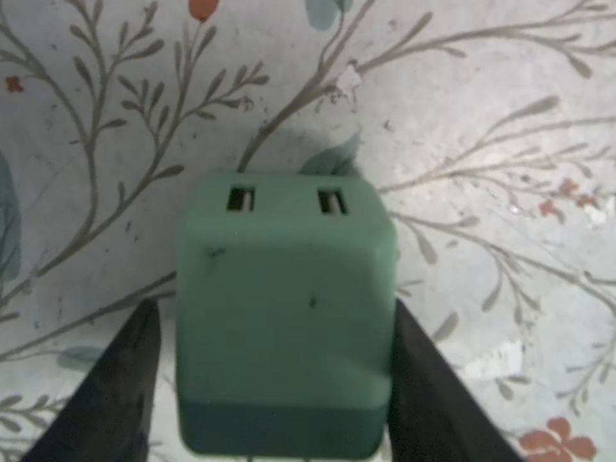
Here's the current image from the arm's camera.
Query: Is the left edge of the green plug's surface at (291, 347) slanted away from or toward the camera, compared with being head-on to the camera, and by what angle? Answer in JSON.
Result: {"direction": "none", "degrees": 0}
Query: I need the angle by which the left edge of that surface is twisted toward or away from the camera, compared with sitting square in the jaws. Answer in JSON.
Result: {"direction": "away", "degrees": 3}
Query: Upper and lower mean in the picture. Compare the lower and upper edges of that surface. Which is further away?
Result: Lower.
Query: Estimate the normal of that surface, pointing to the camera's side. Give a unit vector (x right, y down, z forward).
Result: [0.04, 0.45, -0.89]
